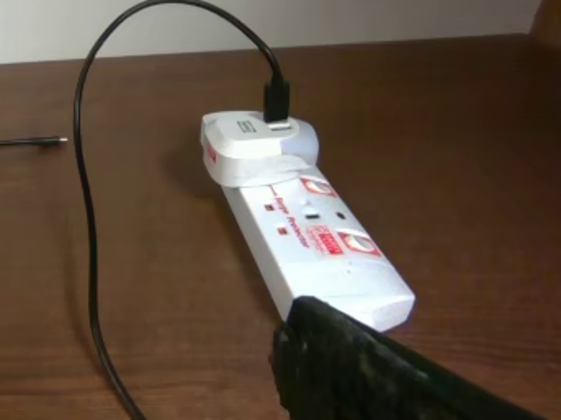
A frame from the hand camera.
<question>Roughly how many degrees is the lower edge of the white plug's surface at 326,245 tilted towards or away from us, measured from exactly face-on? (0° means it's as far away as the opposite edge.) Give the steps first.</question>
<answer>Normal (right, down, forward): x=0.17, y=-0.76, z=-0.62
Result: towards us by 48°</answer>
